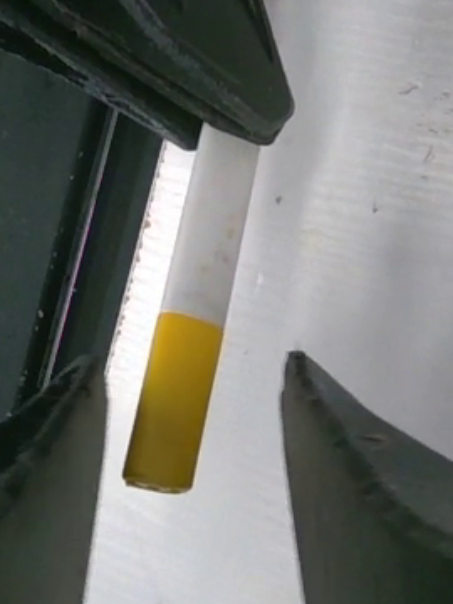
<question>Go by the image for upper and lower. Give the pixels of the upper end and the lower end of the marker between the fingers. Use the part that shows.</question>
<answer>(234,132) and (151,490)</answer>
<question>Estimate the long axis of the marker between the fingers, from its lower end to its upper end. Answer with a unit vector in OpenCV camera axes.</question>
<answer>x=0.20, y=-0.92, z=0.34</answer>
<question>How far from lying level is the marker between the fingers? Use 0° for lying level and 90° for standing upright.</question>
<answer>27 degrees</answer>
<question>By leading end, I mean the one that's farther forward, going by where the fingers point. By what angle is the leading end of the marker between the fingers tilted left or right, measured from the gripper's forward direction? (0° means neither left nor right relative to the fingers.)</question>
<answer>13 degrees right</answer>
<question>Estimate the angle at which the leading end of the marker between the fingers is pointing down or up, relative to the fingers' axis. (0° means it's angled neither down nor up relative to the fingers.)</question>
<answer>18 degrees up</answer>
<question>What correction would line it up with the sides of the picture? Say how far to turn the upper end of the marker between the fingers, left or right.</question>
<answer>turn it 13 degrees left</answer>
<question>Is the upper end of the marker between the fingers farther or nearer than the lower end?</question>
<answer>farther</answer>
